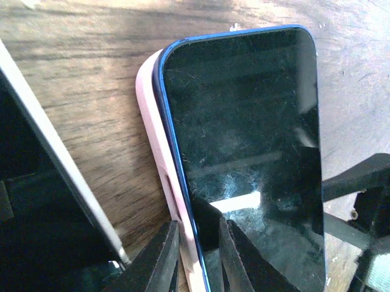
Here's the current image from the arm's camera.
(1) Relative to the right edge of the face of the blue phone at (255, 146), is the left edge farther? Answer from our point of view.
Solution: No
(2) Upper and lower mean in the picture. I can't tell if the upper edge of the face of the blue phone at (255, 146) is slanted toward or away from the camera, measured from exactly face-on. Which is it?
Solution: Toward the camera
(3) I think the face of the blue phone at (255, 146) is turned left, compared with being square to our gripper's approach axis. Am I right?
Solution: No
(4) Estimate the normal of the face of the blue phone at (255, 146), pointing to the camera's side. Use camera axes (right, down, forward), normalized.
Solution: [0.46, 0.13, -0.88]
